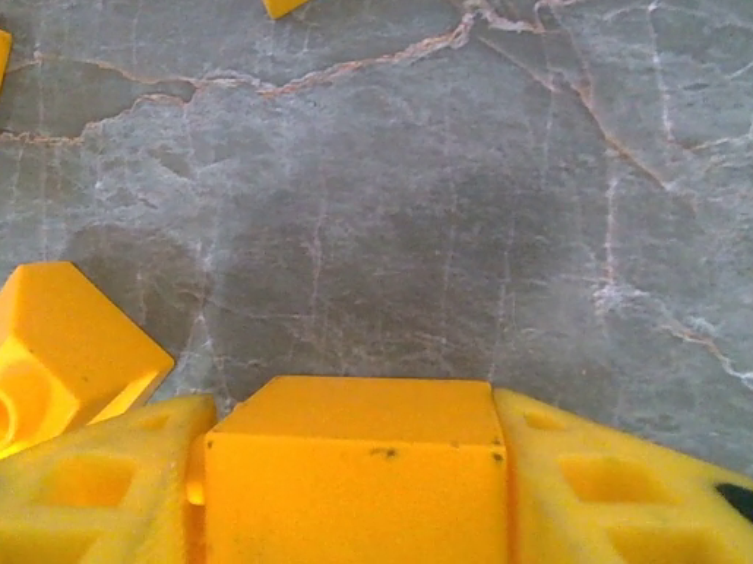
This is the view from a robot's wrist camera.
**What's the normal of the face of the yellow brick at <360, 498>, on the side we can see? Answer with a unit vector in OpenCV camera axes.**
[-0.08, 0.03, -1.00]

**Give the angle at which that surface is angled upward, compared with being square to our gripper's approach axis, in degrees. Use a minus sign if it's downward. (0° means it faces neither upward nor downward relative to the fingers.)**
31

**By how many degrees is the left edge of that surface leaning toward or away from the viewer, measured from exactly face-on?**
7° away.

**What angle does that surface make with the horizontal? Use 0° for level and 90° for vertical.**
5°.

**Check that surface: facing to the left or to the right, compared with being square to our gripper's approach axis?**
Left.

